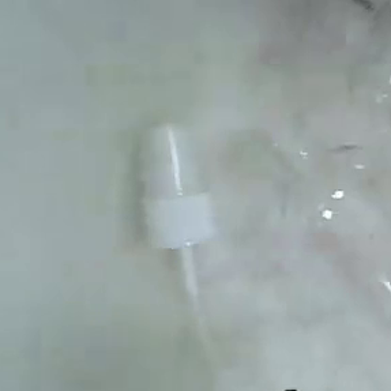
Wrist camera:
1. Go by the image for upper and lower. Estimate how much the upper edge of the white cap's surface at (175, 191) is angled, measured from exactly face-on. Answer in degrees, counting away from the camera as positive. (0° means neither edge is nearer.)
-3
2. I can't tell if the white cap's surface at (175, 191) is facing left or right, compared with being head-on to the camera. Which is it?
left
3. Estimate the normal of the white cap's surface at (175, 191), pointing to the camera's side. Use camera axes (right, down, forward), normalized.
x=-0.24, y=0.05, z=-0.97
